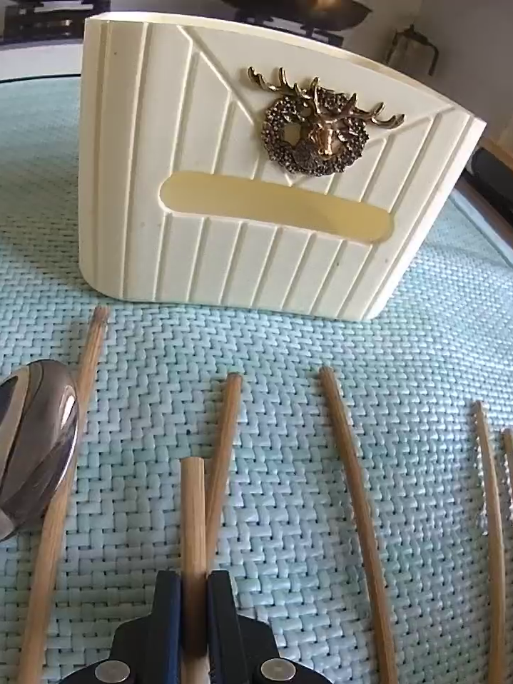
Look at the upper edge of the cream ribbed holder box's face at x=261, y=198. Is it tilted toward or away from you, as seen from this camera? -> Toward me.
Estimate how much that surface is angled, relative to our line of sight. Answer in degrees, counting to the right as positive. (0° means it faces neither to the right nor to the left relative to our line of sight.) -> 12
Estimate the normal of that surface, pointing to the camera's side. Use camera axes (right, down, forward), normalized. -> [0.15, 0.73, -0.67]
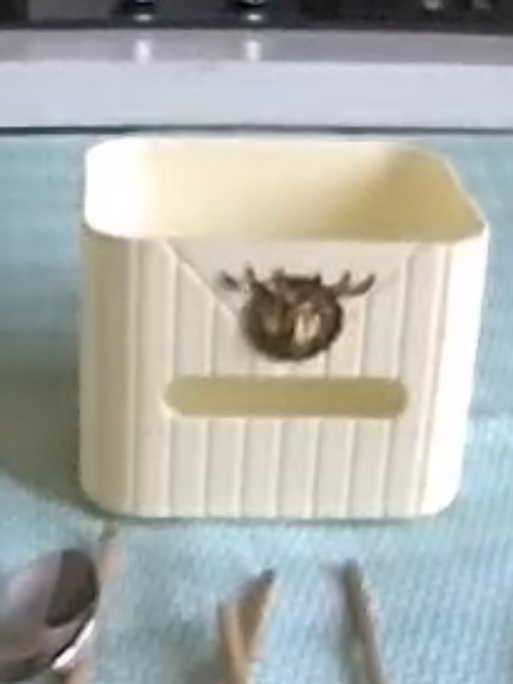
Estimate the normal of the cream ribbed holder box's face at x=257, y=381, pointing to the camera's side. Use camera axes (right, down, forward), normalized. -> [0.08, 0.44, -0.90]
